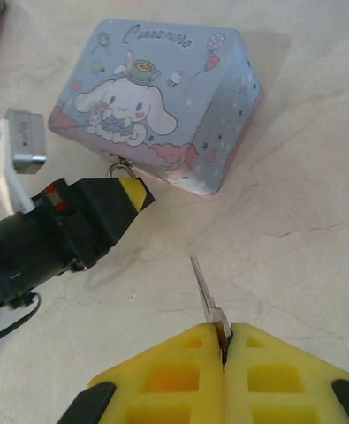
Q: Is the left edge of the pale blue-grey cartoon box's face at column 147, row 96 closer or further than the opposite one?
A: Further.
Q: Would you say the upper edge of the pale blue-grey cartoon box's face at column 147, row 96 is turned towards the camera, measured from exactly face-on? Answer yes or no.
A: No.
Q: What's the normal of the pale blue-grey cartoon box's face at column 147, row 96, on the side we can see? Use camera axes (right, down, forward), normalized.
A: (-0.47, -0.27, -0.84)
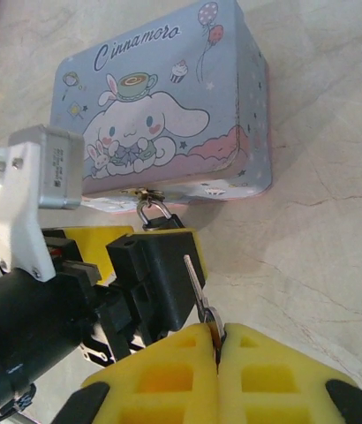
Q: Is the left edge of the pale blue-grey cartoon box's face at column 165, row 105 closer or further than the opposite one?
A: Further.
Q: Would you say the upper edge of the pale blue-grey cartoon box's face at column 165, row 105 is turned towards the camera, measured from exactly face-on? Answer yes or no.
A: No.
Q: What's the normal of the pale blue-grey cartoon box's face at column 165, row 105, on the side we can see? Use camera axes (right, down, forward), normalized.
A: (-0.53, -0.17, -0.83)
